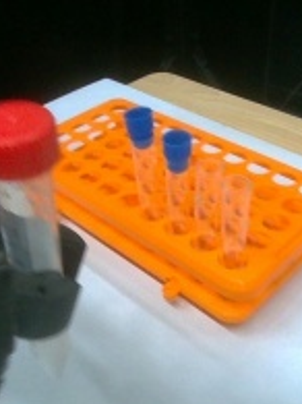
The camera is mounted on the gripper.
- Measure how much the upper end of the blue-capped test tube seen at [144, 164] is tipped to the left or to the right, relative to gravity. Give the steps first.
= Ends: upper [137, 107]; lower [151, 219]
Axis, lower to upper (right, down, forward): [-0.08, -0.70, -0.71]
Up: [-0.08, -0.79, -0.60]
Result: To the left by 1°
